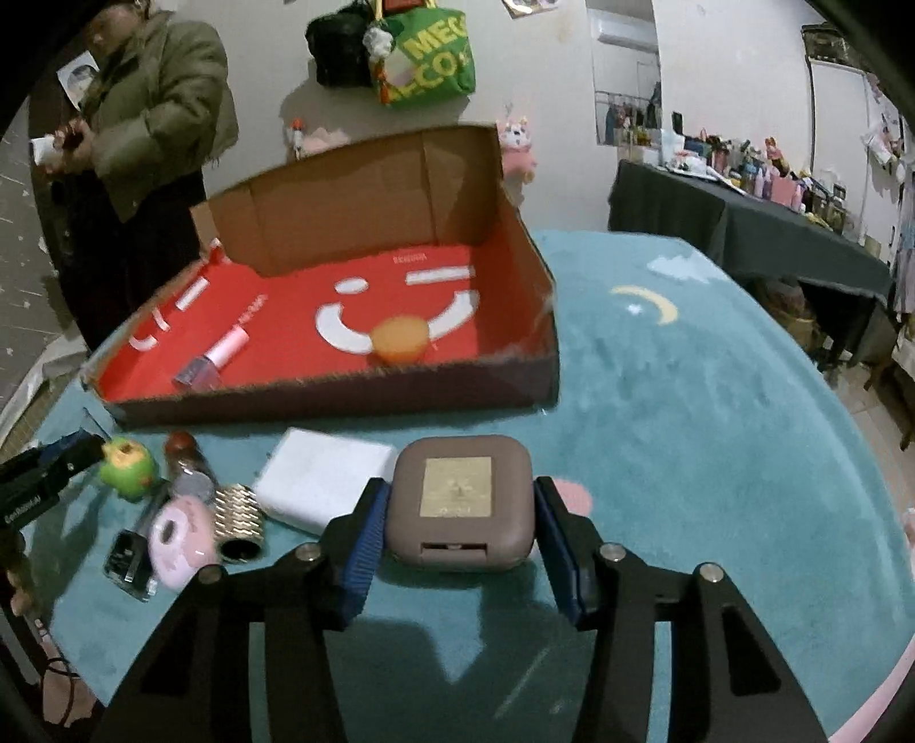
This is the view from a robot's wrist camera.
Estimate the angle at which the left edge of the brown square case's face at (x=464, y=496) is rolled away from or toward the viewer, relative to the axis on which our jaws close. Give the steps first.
Normal (right, down, forward): (-0.13, -0.74, -0.66)
Line between the fingertips: (1.00, 0.00, 0.00)
Result: 8° away

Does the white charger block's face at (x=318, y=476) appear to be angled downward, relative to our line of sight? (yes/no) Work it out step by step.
Normal (right, down, forward): (-0.11, -0.75, -0.65)
Result: No

